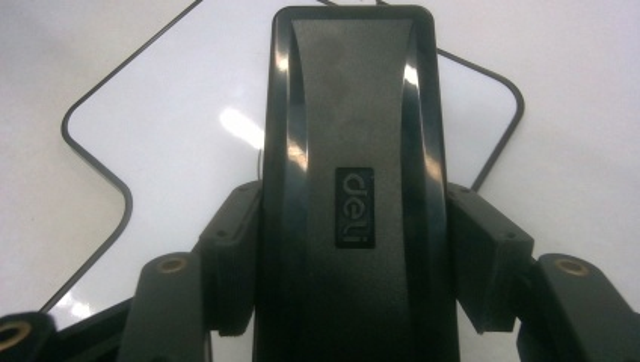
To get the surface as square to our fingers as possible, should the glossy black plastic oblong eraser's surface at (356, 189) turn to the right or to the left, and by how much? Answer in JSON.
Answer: {"turn": "right", "degrees": 4}
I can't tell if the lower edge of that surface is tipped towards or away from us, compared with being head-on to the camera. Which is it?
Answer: towards
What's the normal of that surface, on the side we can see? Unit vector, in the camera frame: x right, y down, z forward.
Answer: (-0.06, -0.21, -0.98)
